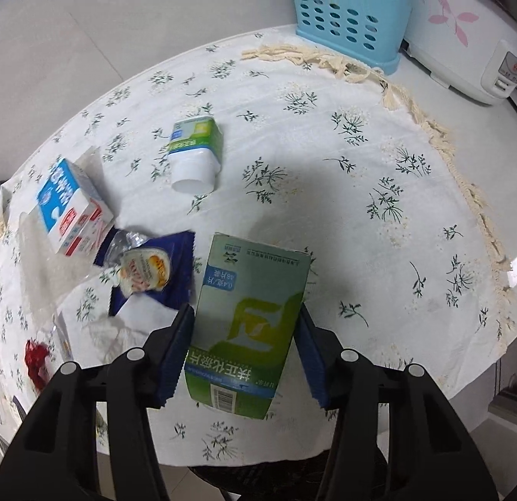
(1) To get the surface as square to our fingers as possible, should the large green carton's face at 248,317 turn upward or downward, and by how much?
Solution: Turn it 24° downward
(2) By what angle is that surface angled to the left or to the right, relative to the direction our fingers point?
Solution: 11° to the left
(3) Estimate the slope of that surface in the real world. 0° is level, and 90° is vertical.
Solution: 3°
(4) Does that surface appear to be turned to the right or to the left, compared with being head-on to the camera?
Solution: To the left
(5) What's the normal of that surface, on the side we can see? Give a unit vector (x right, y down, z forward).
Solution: (-0.12, -0.15, -0.98)
